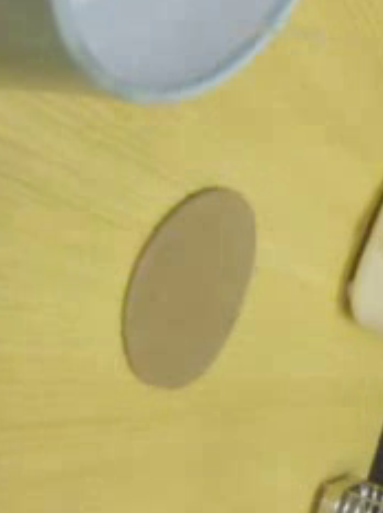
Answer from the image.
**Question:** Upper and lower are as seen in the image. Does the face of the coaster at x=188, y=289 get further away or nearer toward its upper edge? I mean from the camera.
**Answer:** nearer

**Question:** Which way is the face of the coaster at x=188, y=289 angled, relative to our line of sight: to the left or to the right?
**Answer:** right

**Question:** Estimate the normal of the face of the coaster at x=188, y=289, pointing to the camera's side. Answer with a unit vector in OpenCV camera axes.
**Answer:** (0.78, 0.24, -0.58)

